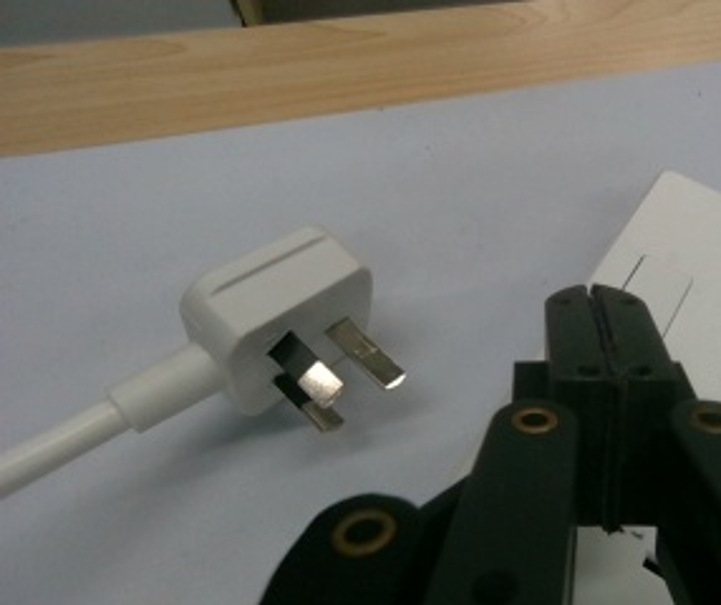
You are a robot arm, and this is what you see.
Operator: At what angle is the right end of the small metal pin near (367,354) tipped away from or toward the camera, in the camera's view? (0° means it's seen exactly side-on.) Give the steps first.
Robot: Ends: right (399,384); left (335,323)
Axis, left to right (right, down, forward): x=0.63, y=0.62, z=-0.47
Result: Toward the camera by 24 deg
